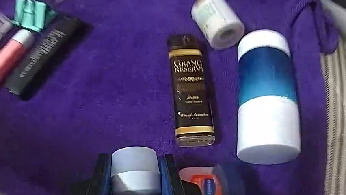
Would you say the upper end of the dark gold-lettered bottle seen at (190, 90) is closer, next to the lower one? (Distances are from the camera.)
nope

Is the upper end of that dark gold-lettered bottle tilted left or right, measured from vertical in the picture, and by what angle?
8 deg left

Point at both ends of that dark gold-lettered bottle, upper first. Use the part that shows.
(181, 33) and (196, 147)

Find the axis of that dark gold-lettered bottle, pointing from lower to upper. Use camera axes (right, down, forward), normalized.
[-0.08, -0.87, 0.48]

